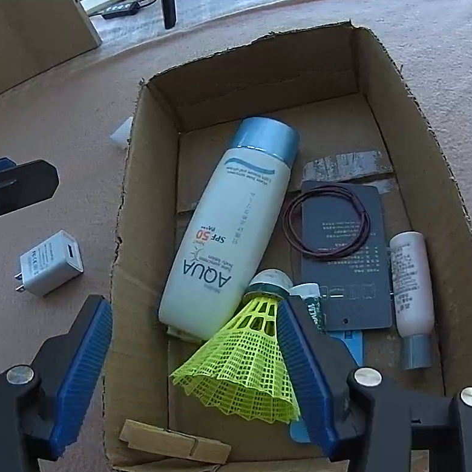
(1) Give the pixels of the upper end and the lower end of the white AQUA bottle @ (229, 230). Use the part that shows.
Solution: (273, 119) and (182, 339)
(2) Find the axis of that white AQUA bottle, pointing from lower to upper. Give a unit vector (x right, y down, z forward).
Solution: (0.36, -0.88, 0.31)
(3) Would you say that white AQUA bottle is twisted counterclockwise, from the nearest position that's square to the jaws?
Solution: No
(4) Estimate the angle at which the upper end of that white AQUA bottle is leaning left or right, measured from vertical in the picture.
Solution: Right by 22 deg
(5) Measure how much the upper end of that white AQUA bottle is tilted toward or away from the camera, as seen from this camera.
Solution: Away by 20 deg
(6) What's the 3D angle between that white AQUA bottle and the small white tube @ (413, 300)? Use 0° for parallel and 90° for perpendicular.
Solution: 21 deg
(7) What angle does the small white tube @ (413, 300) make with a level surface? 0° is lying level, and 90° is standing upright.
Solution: 2 deg
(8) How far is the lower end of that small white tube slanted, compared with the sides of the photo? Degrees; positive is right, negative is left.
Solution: 6
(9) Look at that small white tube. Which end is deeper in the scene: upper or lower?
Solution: Upper
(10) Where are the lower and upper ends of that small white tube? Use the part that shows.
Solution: (418, 368) and (404, 232)
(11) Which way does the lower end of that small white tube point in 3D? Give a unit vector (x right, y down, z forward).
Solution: (-0.02, 0.91, -0.40)
